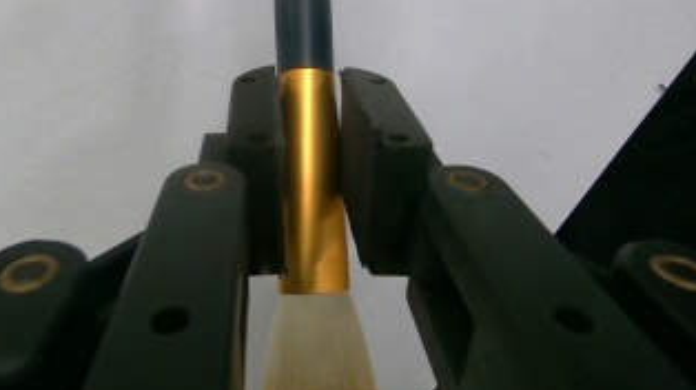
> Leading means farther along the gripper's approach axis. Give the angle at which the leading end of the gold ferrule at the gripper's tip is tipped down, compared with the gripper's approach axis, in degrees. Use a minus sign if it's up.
-57
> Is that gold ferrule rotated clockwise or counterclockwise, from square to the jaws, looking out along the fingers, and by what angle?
counterclockwise by 3 degrees
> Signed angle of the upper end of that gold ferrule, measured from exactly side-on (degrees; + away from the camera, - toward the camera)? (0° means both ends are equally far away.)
13
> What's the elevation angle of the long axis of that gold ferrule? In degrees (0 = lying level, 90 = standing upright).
10 degrees
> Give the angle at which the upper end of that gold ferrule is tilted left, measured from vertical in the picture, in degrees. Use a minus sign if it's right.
3
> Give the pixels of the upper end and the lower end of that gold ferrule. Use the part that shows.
(307, 69) and (319, 292)
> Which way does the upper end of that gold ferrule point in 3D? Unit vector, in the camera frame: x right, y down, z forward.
x=-0.07, y=-0.98, z=0.18
